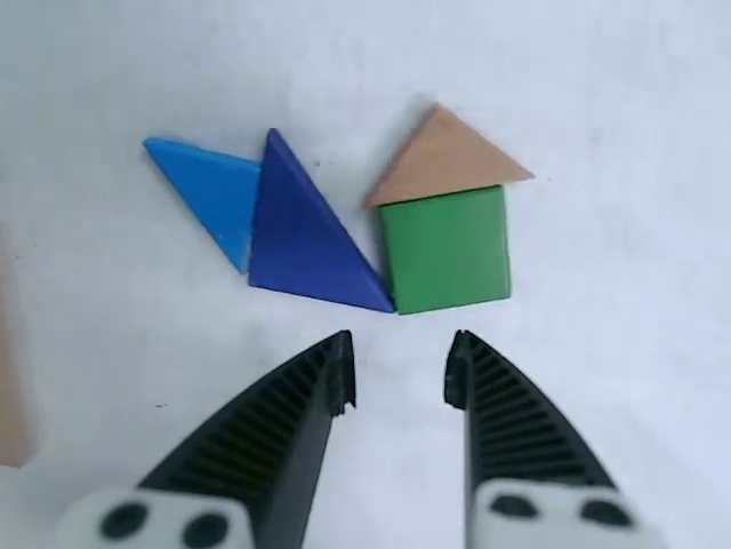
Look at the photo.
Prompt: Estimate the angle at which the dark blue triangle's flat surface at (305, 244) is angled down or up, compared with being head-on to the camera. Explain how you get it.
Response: Normal (right, down, forward): (-0.05, 0.37, -0.93)
Result: 19 deg down

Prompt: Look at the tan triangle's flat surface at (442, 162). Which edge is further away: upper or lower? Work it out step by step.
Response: Normal (right, down, forward): (-0.07, 0.36, -0.93)
Result: the lower edge

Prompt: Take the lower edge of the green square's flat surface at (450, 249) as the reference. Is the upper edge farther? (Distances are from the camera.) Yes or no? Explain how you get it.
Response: Normal (right, down, forward): (-0.05, 0.37, -0.93)
Result: no

